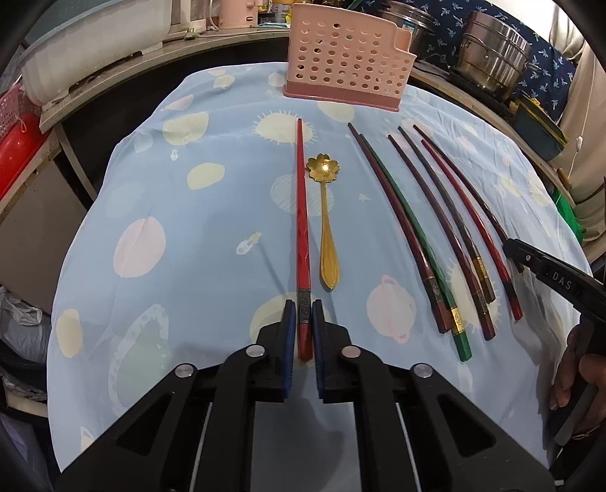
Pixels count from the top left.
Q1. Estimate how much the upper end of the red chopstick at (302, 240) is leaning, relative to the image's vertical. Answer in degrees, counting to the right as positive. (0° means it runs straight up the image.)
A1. -2

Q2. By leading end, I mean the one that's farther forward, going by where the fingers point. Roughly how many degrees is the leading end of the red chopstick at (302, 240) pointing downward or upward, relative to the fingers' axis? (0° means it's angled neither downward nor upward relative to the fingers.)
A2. 41 degrees upward

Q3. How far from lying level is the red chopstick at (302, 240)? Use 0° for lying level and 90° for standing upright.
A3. 1 degree

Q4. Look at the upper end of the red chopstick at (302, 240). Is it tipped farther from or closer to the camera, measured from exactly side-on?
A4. farther from the camera

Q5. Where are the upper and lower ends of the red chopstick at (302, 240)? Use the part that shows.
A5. (299, 118) and (305, 362)

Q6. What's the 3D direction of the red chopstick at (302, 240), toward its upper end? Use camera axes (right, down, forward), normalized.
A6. x=-0.02, y=-0.84, z=0.55

